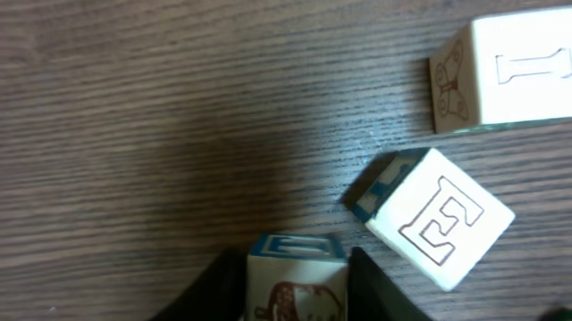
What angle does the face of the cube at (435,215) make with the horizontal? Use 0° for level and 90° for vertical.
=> 2 degrees.
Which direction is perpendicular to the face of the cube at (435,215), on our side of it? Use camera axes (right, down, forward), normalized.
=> (-0.09, 0.00, -1.00)
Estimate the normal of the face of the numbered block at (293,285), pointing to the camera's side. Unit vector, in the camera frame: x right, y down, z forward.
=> (-0.08, 0.04, -1.00)
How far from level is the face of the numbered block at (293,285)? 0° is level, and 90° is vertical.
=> 4 degrees.
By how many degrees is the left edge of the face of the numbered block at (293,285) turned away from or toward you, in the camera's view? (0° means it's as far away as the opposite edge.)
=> 3 degrees away from me.
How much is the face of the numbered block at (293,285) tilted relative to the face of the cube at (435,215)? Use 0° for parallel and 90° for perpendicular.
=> 2 degrees.
